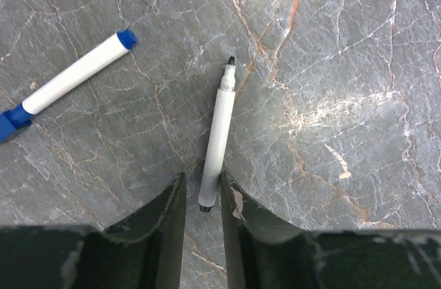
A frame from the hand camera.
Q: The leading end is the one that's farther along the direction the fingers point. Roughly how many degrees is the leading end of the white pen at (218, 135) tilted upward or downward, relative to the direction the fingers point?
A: Up by 61 degrees
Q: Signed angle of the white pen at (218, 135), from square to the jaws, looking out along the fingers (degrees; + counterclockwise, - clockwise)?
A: -10
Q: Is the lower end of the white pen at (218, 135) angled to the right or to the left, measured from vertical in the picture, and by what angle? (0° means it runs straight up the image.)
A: Left by 10 degrees
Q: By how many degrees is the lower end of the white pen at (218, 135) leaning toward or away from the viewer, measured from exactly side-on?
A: Away by 20 degrees
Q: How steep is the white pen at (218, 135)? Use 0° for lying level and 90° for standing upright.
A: 1 degree
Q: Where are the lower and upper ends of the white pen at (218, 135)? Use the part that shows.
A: (204, 211) and (232, 56)
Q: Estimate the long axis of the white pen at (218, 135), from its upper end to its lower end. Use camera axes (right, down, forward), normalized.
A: x=-0.17, y=0.92, z=0.34
